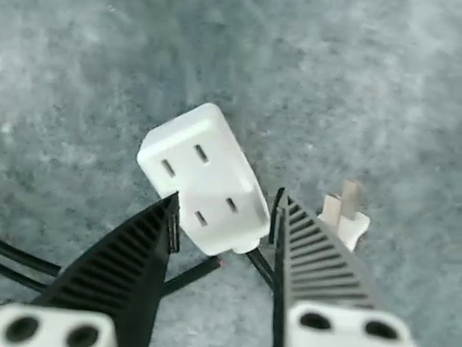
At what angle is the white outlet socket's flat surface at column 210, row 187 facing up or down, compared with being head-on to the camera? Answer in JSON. {"direction": "down", "degrees": 28}
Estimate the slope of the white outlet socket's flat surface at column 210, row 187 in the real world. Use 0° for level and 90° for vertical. 1 deg.
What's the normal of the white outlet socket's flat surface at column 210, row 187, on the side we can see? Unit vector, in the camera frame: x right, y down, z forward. x=0.00, y=0.44, z=-0.90
